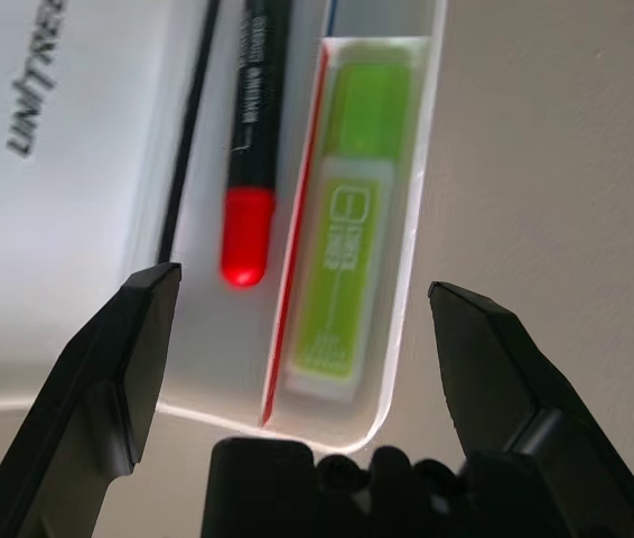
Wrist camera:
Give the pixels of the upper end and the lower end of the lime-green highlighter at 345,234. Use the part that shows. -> 373,59 and 318,396
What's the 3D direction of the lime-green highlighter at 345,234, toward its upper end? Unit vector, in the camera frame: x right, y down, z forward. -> x=0.17, y=-0.98, z=0.10
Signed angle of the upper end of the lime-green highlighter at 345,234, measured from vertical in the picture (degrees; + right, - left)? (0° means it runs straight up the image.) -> 9
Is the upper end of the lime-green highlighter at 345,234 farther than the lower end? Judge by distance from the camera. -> Yes
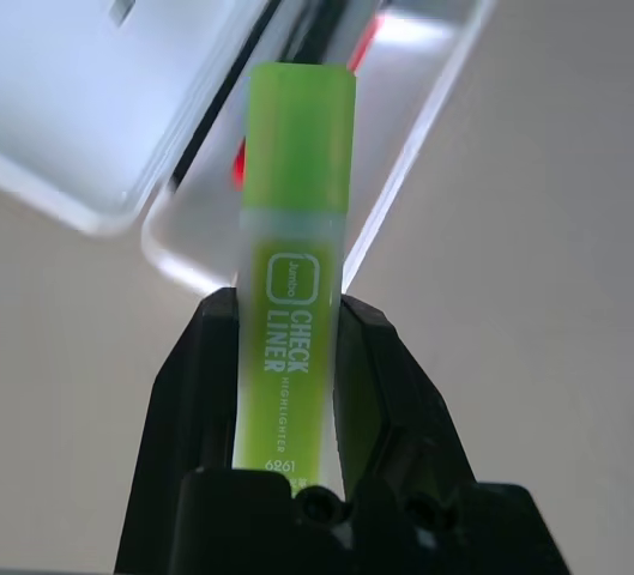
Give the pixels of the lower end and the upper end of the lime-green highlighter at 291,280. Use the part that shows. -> 279,491 and 301,64
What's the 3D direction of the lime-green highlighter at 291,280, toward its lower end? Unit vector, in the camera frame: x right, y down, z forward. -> x=-0.06, y=0.99, z=0.12
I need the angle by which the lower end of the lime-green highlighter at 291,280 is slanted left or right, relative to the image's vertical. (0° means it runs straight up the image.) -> Left by 3 deg
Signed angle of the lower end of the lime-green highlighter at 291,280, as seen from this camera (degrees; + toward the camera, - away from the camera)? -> -7
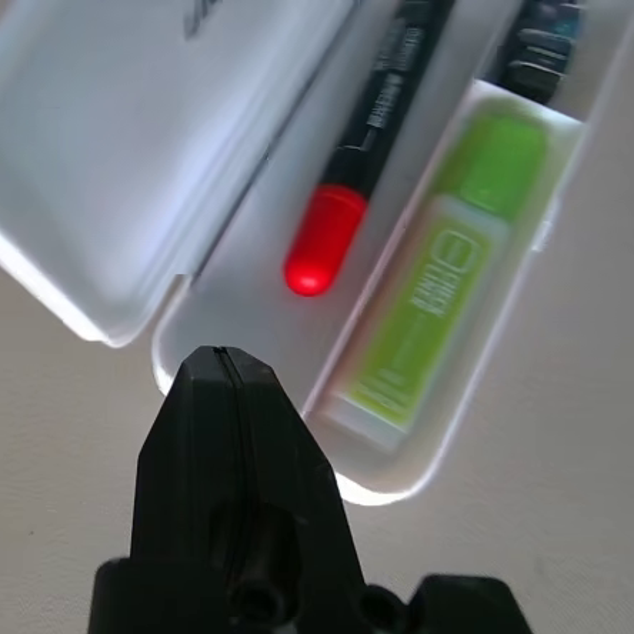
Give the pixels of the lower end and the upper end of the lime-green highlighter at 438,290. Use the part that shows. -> 367,442 and 519,115
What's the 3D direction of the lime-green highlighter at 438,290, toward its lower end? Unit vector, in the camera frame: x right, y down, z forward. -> x=-0.42, y=0.85, z=-0.33
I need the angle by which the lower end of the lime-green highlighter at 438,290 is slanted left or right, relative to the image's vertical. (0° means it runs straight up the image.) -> Left by 25 deg
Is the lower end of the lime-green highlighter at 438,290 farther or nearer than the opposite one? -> Nearer
